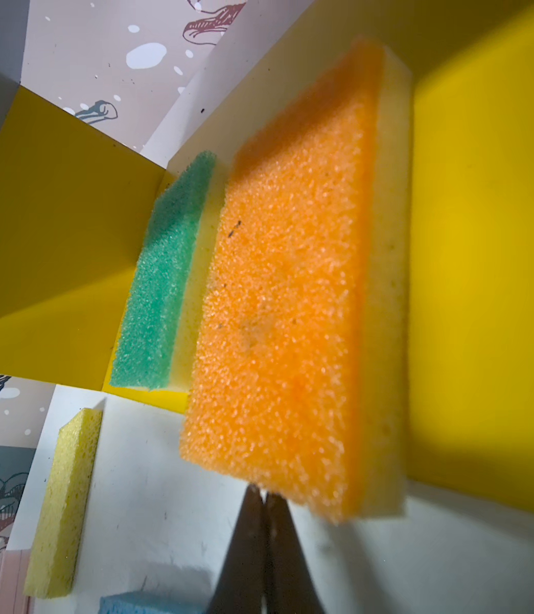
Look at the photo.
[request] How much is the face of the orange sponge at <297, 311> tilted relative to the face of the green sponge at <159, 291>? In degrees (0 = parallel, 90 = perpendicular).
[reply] 1 deg
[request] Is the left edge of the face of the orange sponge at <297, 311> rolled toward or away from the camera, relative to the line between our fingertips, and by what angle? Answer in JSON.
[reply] {"direction": "away", "degrees": 50}
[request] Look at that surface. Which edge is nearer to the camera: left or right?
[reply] right
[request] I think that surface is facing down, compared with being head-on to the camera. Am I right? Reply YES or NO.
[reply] NO
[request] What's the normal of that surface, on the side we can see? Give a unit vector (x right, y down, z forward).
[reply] x=-0.75, y=-0.27, z=-0.60
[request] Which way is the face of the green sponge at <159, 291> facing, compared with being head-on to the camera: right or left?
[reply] left
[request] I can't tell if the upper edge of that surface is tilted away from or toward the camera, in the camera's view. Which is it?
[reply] away
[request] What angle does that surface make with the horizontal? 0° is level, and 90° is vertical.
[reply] 1 deg
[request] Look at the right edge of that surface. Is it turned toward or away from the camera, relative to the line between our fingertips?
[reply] toward
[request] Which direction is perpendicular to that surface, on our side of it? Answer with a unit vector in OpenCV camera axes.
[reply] x=-0.75, y=-0.29, z=-0.59
